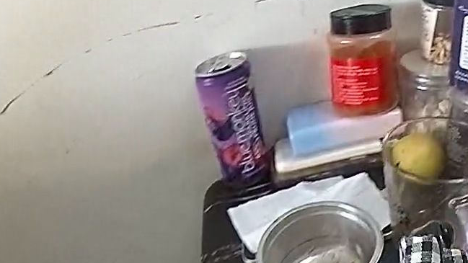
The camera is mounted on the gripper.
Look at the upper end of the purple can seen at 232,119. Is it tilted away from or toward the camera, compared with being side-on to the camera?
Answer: Toward.
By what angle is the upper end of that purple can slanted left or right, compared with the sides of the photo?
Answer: Left by 12°.
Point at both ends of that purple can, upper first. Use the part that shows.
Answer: 220,54 and 247,184
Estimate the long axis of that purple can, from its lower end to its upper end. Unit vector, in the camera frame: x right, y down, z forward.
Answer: x=-0.23, y=-0.86, z=-0.46
